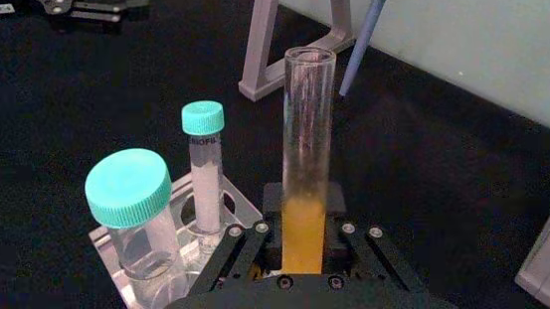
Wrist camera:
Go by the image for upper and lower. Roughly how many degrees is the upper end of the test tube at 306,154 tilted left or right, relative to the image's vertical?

2 degrees right

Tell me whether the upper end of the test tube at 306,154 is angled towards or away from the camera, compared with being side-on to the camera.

towards

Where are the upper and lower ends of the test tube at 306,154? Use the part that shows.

310,47 and 302,274

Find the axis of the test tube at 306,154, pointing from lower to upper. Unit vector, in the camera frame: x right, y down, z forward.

x=0.00, y=-0.85, z=-0.53

